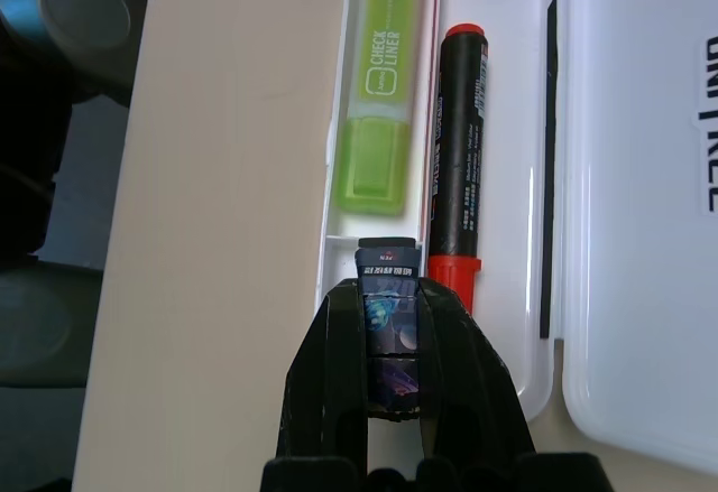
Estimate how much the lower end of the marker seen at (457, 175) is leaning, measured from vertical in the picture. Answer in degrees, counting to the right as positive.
-3
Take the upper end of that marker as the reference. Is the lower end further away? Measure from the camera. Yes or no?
No
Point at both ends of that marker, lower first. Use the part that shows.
(450, 310) and (465, 23)
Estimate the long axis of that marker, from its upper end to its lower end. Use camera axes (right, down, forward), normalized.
x=-0.08, y=0.98, z=-0.17
